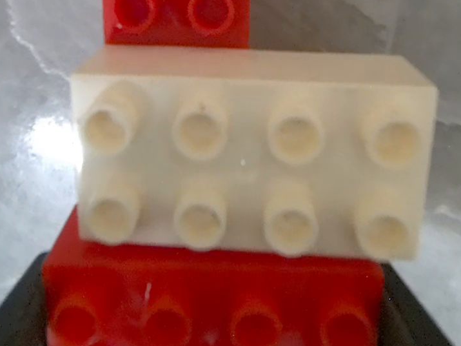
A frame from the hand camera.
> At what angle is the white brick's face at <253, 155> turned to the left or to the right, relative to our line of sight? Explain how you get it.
Normal (right, down, forward): x=0.01, y=0.44, z=-0.90
Result: 3° to the right.
